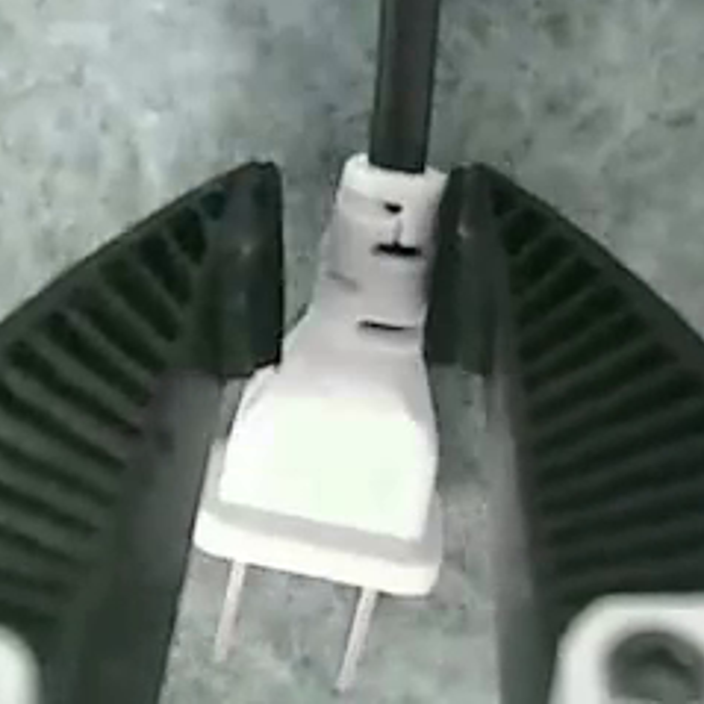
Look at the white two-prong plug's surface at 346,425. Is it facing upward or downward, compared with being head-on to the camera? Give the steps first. Normal (right, down, forward): [-0.04, 0.42, -0.91]
Result: Downward.
